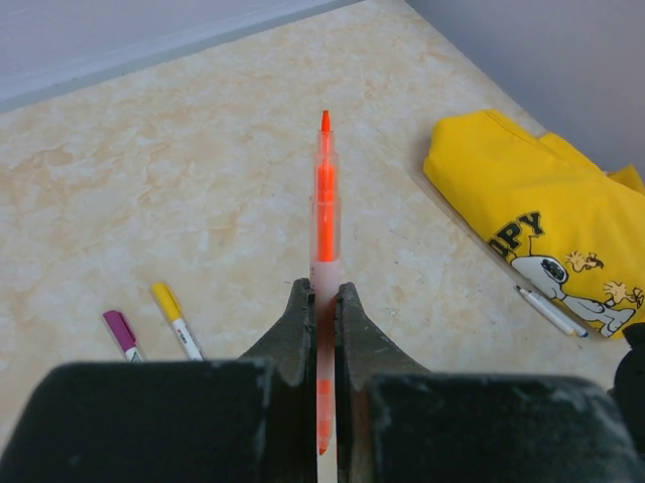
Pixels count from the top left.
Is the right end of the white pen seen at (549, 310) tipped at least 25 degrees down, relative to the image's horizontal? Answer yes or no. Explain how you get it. Ends: right (584, 338); left (516, 285)
Result: Yes.
